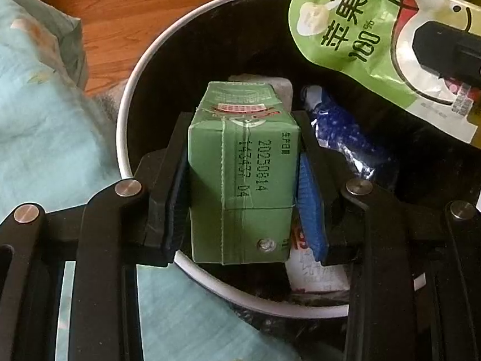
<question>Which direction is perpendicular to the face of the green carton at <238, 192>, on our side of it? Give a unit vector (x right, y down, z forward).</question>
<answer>[0.04, 0.42, -0.91]</answer>
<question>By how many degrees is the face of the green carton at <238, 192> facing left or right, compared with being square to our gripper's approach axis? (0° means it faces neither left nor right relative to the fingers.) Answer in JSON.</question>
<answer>{"direction": "right", "degrees": 2}</answer>
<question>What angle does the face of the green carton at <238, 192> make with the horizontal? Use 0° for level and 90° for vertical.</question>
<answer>46°</answer>
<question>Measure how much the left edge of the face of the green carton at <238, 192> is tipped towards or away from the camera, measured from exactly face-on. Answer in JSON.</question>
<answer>{"direction": "towards", "degrees": 2}</answer>
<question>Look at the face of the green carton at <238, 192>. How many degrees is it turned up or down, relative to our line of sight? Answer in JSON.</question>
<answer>{"direction": "down", "degrees": 27}</answer>
